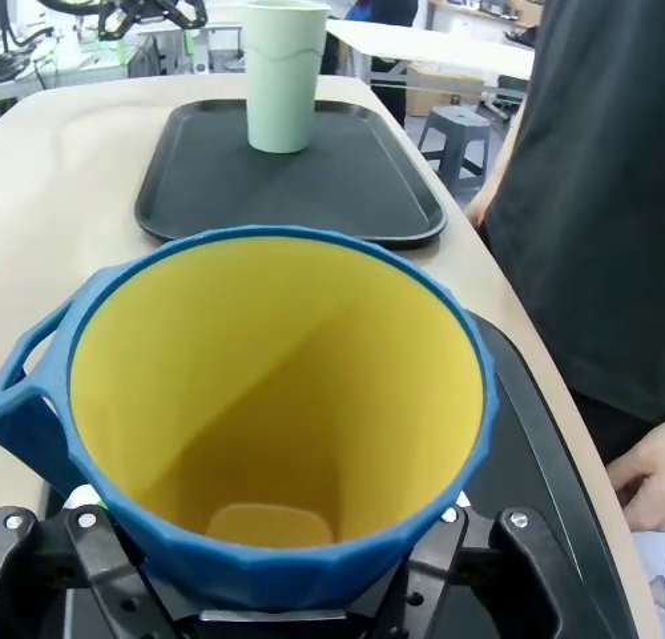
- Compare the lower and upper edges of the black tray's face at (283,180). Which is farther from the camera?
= Upper
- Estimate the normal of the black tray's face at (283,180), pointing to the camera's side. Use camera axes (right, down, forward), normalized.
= (0.11, -0.73, -0.68)
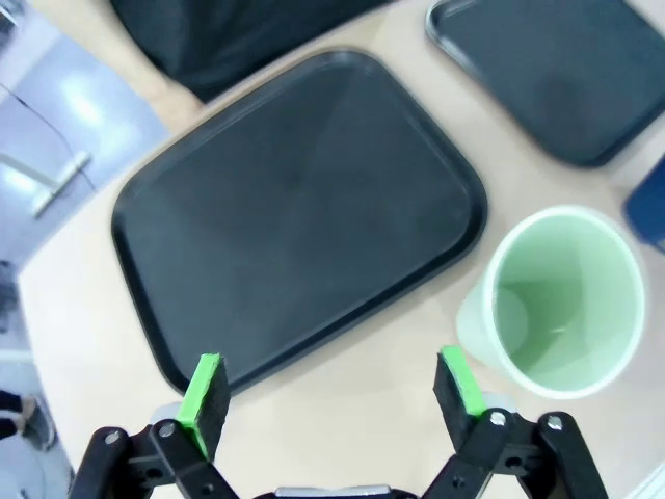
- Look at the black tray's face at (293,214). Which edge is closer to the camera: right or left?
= Right
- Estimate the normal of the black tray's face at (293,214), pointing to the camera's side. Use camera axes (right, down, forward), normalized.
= (-0.17, -0.24, -0.95)
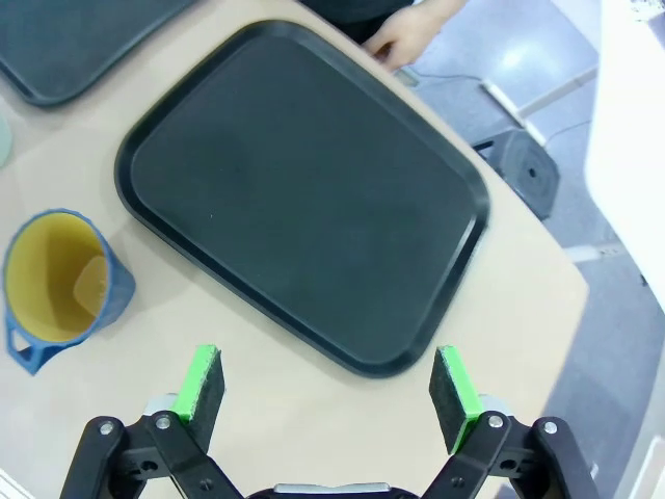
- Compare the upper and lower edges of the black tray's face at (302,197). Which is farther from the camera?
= Upper
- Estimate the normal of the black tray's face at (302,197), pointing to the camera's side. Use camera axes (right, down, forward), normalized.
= (0.32, -0.13, -0.94)
